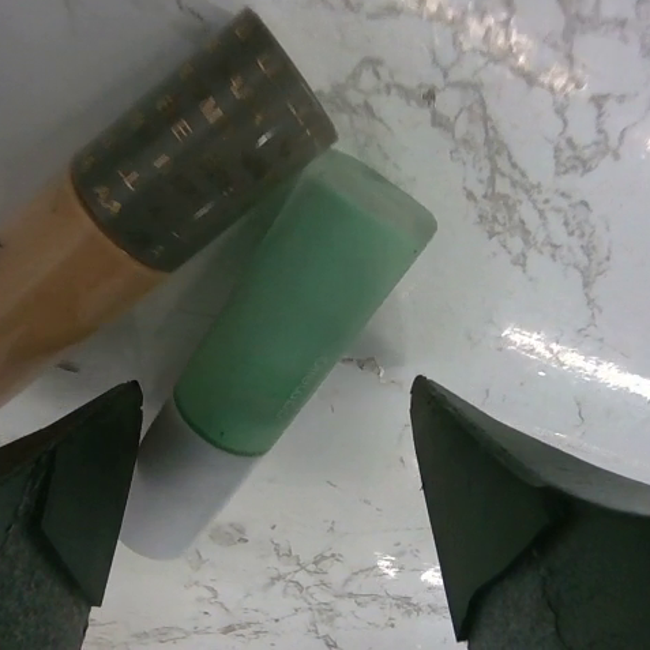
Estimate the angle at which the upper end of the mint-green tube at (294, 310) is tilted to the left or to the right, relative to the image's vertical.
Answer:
34° to the right
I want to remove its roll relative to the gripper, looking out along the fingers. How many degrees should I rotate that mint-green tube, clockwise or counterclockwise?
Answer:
turn it 35° counterclockwise
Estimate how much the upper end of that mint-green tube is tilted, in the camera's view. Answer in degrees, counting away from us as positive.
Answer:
-19
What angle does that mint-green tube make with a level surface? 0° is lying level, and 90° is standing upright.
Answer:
3°
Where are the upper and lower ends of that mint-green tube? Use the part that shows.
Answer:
(383, 177) and (207, 440)
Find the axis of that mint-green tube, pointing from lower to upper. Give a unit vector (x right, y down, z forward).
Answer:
x=0.55, y=-0.78, z=-0.30
